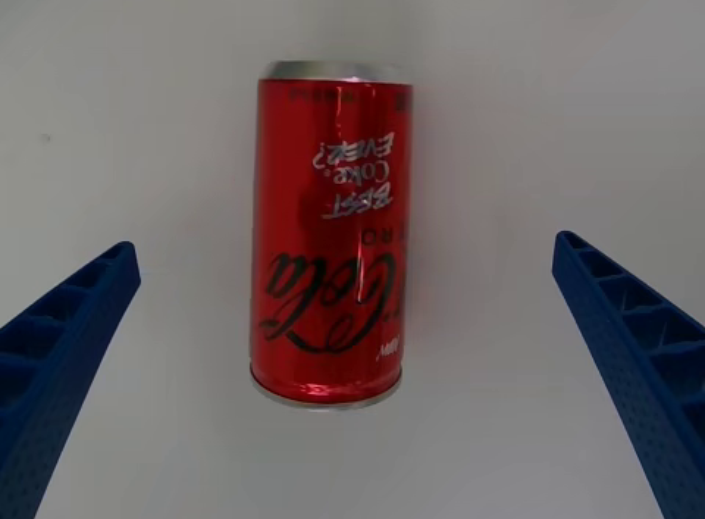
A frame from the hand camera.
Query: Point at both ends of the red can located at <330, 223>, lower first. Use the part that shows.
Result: <324, 403> and <337, 62>
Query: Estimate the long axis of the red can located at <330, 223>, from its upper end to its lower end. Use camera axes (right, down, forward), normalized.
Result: (-0.04, 0.96, 0.28)
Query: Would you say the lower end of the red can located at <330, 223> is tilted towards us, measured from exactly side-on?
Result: no
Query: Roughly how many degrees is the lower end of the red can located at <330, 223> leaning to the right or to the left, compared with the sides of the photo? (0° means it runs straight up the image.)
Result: left by 2°
